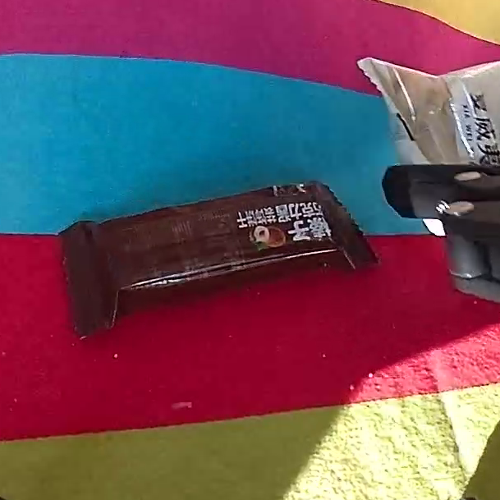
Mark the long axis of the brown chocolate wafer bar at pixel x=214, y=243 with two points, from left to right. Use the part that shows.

x=63, y=282 and x=367, y=212

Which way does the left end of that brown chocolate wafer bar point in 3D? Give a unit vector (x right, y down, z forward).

x=-0.95, y=0.21, z=-0.24

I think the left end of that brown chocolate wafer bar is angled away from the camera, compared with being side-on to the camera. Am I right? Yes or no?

No.

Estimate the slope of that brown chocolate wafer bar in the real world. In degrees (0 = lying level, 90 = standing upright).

4°.

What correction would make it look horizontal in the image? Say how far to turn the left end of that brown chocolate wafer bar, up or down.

Turn it up by 13°.

